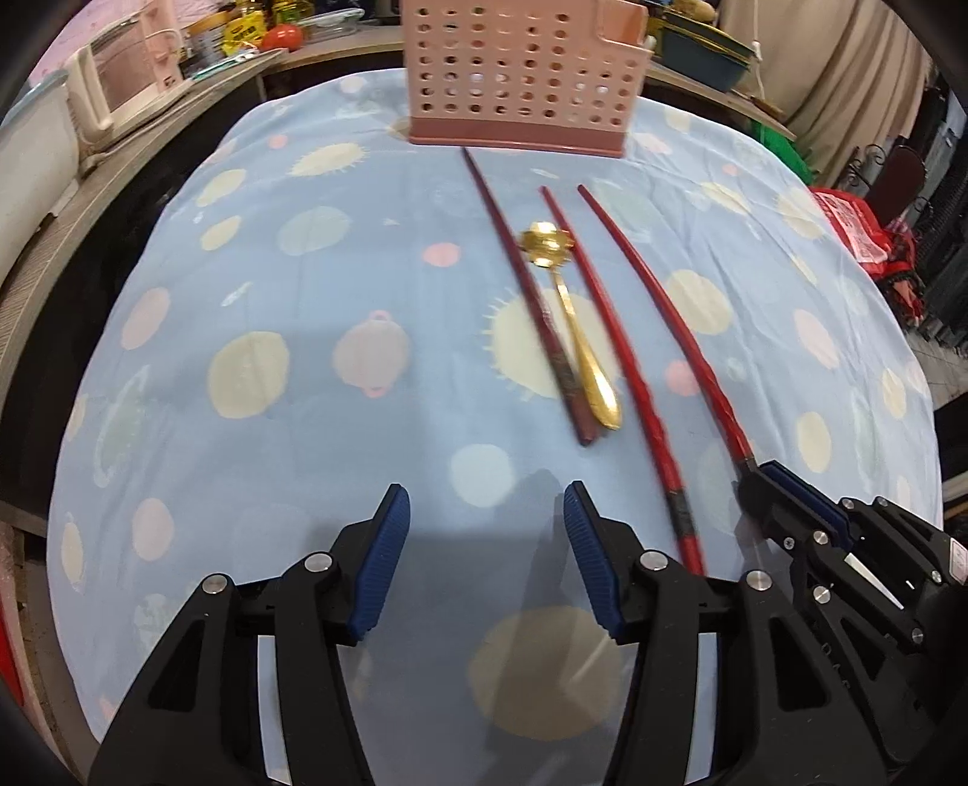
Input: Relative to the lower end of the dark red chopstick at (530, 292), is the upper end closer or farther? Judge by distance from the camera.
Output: farther
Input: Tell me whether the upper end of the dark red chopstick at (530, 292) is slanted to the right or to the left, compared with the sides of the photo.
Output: left
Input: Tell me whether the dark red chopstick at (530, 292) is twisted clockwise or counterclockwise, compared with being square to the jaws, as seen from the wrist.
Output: CCW
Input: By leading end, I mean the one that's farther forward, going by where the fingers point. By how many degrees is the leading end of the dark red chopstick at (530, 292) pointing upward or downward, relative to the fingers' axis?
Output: up by 48°
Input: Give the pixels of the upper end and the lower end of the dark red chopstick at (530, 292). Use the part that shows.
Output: (462, 147) and (590, 443)
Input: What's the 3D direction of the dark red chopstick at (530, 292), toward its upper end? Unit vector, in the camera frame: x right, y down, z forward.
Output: (-0.24, -0.87, 0.44)
